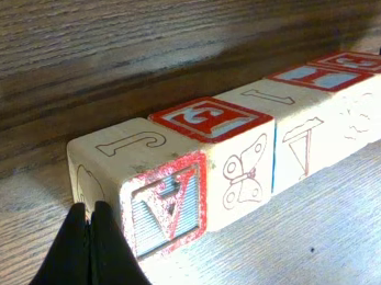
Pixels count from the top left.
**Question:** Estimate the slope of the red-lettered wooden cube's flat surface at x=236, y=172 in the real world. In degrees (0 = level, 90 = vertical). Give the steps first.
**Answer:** Normal (right, down, forward): x=0.69, y=0.29, z=-0.67
Up: x=0.67, y=0.32, z=-0.67
Result: 2°

